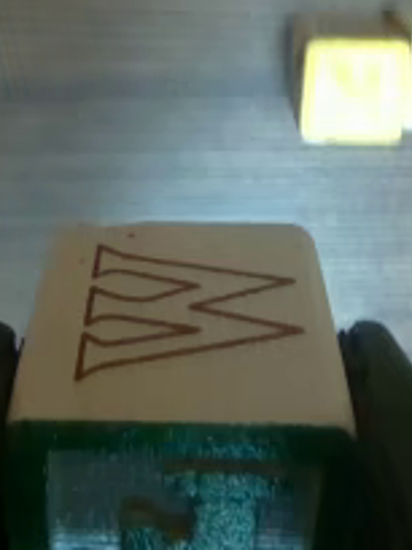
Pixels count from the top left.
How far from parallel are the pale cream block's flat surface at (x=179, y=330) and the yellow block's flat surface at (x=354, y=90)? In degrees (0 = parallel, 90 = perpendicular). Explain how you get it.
Normal (right, down, forward): [0.03, -0.83, -0.56]
Other normal: [0.02, 0.55, -0.84]
Result: 89 deg
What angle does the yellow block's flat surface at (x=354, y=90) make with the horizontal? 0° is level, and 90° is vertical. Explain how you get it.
Normal (right, down, forward): [0.02, 0.55, -0.84]
Up: [0.03, 0.54, -0.84]
Result: 1 deg
